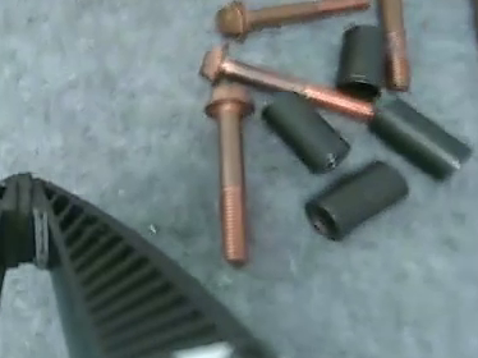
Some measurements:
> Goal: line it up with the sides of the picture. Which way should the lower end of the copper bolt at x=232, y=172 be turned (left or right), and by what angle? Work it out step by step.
Ends: lower x=236, y=265; upper x=227, y=83
Result: turn it 3 degrees left
